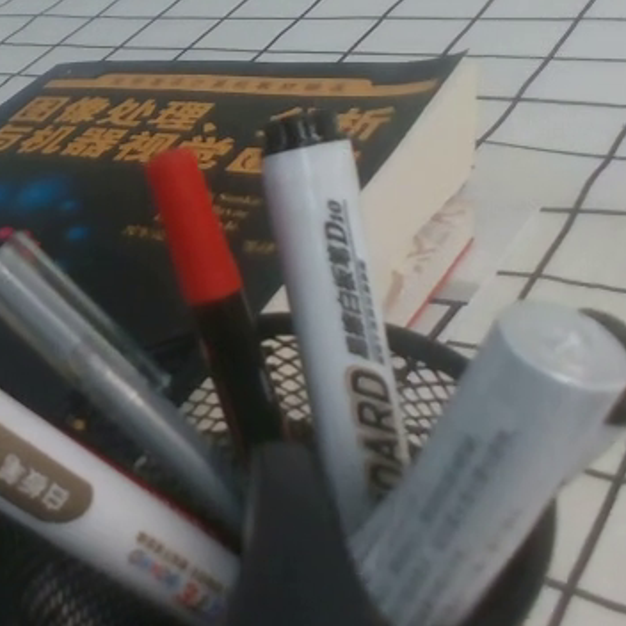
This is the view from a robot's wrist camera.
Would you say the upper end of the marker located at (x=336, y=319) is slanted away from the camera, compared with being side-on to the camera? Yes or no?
No.
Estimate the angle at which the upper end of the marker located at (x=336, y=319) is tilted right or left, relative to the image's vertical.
11° left.
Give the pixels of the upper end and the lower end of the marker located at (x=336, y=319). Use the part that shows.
(x=298, y=114) and (x=376, y=529)
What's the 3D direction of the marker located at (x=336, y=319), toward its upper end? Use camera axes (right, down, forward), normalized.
x=-0.18, y=-0.97, z=-0.18
